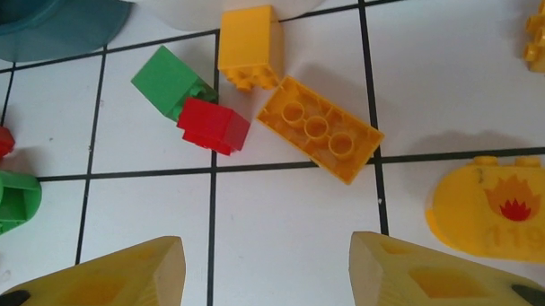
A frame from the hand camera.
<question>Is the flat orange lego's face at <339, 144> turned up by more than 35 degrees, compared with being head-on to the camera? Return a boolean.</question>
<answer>False</answer>
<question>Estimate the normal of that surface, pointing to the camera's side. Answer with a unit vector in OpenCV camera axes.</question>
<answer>x=-0.27, y=-0.25, z=-0.93</answer>
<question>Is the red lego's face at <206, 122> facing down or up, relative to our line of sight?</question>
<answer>Up.</answer>
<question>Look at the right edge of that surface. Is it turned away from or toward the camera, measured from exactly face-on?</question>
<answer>Toward the camera.</answer>
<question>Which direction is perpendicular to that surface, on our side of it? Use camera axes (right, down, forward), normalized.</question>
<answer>x=-0.26, y=-0.17, z=-0.95</answer>
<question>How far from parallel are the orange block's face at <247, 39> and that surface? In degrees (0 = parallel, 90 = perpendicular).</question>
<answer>0 degrees.</answer>
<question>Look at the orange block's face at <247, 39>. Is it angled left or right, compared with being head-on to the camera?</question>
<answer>Left.</answer>
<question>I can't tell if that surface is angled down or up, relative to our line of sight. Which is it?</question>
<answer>Up.</answer>
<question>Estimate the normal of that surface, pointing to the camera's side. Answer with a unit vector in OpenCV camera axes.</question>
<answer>x=-0.26, y=-0.18, z=-0.95</answer>
